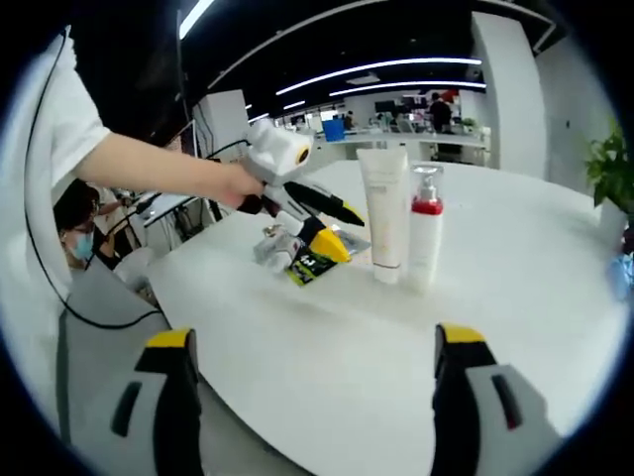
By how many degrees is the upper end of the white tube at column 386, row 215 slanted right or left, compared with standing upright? 0°
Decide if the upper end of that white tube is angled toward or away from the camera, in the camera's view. toward
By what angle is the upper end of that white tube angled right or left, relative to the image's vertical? left by 2°
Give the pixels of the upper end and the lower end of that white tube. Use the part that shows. column 381, row 147 and column 386, row 283
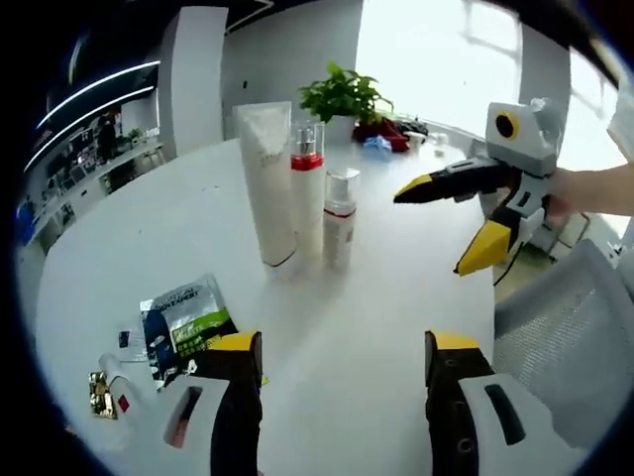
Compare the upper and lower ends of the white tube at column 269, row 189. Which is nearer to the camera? upper
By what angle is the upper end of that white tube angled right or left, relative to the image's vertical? left by 6°
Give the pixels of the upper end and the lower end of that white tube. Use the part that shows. column 264, row 102 and column 281, row 276
